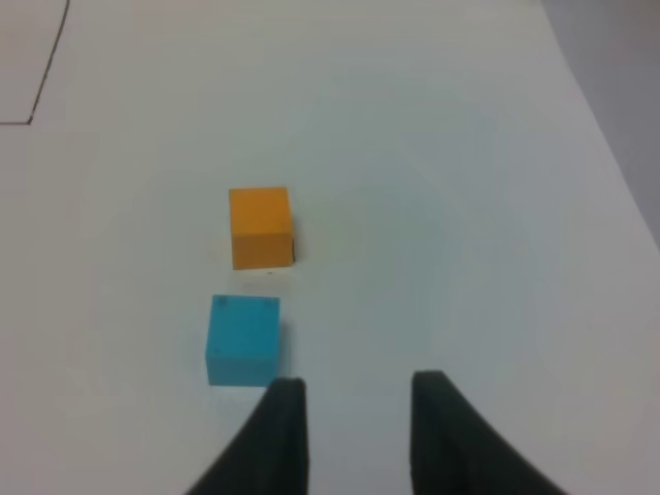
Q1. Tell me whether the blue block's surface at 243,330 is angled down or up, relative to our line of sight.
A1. up

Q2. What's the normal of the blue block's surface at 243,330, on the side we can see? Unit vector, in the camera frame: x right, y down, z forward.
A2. [0.09, -0.60, -0.80]

